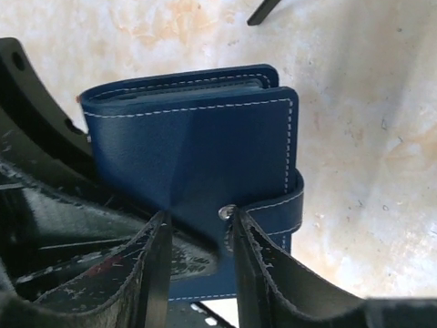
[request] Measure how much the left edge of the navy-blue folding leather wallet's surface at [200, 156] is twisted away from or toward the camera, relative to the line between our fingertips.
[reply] 0 degrees
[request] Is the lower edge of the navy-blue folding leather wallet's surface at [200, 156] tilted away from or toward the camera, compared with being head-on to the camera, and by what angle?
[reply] 30 degrees away
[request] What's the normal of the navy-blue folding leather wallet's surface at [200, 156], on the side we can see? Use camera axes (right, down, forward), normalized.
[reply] (0.02, 0.52, -0.86)
